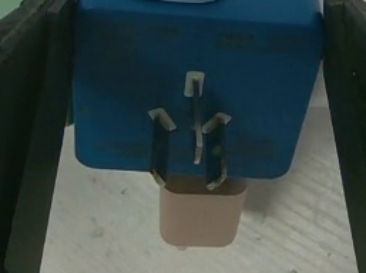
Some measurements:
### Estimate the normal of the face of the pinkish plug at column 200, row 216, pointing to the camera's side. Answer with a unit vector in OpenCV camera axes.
[0.04, 0.74, -0.67]

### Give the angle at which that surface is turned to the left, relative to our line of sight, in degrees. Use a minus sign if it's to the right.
-6

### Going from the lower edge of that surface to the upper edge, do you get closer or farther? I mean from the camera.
Closer.

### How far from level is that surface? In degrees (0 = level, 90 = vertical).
49°.

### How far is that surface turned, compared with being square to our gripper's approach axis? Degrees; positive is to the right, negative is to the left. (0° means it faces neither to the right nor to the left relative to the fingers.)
4

